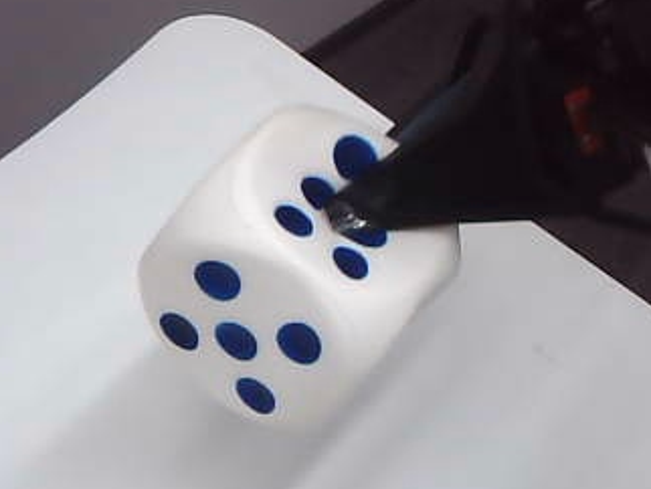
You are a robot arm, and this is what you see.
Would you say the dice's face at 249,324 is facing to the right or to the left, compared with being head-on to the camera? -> Left.
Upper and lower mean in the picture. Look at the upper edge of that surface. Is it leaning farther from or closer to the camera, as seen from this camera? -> Closer.
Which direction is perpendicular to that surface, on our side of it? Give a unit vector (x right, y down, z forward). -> x=-0.46, y=0.49, z=-0.74
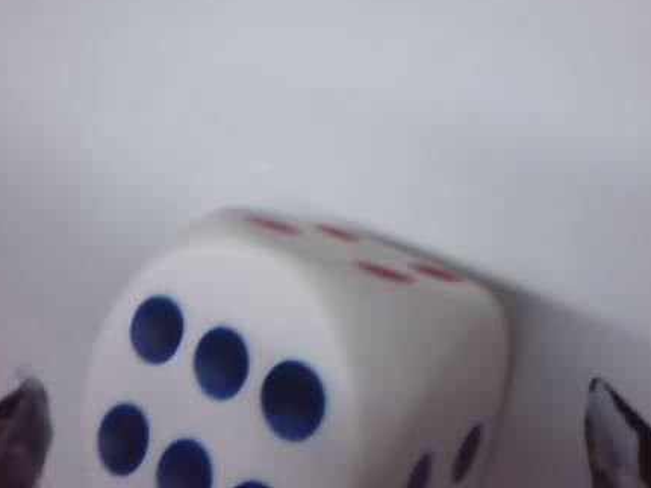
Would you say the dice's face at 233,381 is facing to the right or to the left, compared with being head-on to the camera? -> Left.
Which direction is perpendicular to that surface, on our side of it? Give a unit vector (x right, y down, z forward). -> x=-0.51, y=-0.14, z=-0.85
